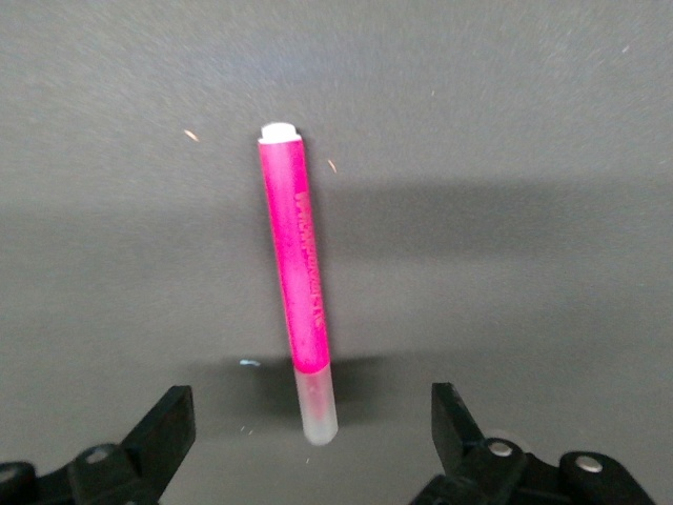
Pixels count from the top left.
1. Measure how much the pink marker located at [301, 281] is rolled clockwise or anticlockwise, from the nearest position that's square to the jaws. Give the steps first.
Ends: lower [324, 445]; upper [279, 122]
Axis, upper to lower (right, down, forward): [0.10, 0.95, 0.30]
Fingers: [0.01, -0.08, 1.00]
Result: 5 deg anticlockwise
